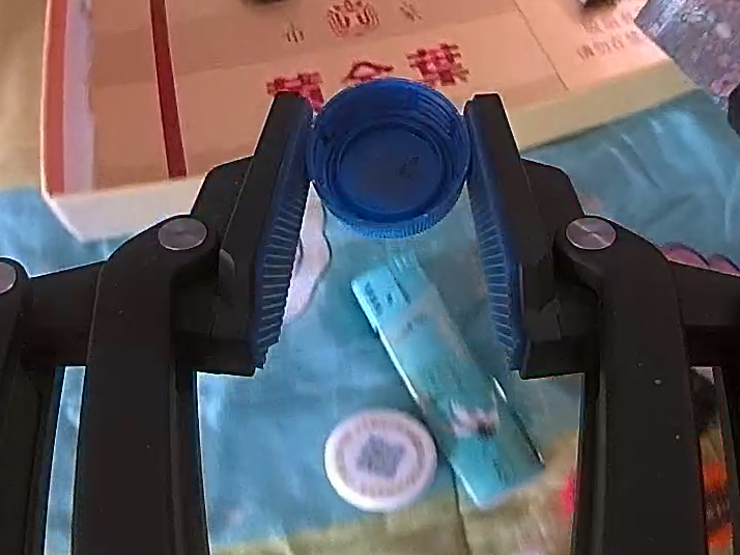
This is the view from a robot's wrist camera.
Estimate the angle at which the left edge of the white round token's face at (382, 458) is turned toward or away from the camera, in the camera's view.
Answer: Toward the camera by 3°.
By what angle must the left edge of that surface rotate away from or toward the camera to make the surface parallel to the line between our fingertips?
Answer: Turn it away from the camera by 3°.
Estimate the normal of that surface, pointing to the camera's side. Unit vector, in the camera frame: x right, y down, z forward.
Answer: [0.03, -0.33, -0.94]
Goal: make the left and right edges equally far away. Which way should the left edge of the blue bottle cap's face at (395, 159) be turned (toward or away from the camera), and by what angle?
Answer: Turn it away from the camera by 7°.
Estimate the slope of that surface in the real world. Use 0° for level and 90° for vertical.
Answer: 27°.
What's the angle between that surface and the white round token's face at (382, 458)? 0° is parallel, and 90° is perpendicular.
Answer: 27°.
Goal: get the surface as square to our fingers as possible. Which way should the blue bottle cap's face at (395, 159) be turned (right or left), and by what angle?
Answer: Turn it left by 8°.
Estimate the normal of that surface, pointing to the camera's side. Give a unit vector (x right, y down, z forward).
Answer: [0.09, 0.14, -0.99]
